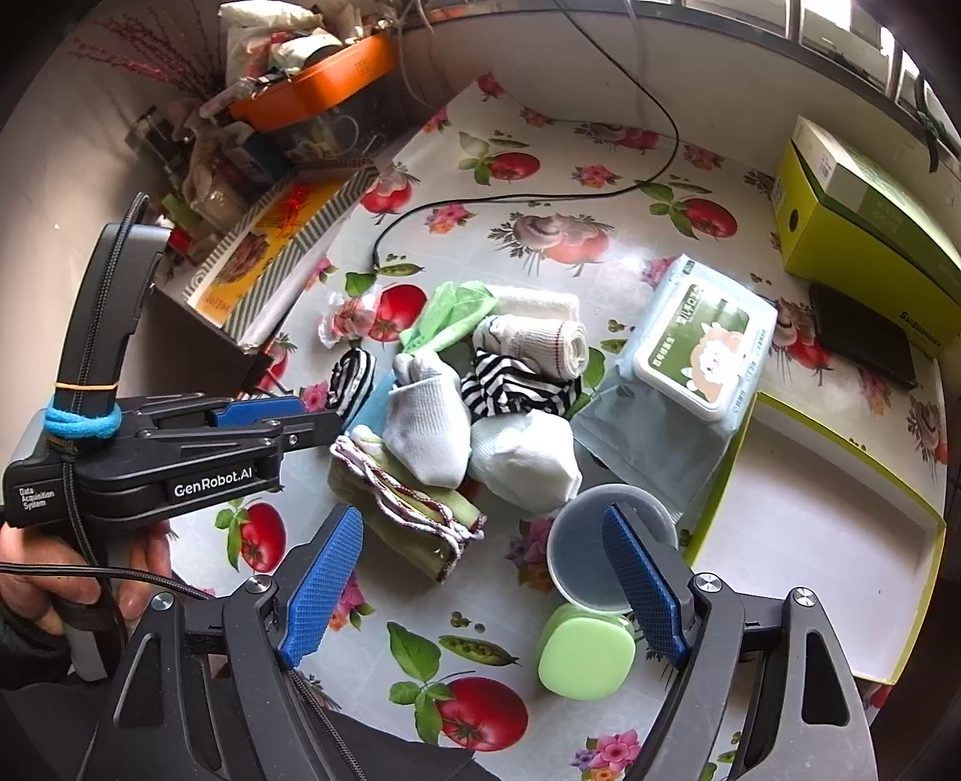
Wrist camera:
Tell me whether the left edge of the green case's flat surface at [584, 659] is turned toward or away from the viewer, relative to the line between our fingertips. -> Away from the viewer
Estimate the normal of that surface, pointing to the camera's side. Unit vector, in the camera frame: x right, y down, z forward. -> x=-0.23, y=-0.41, z=-0.88
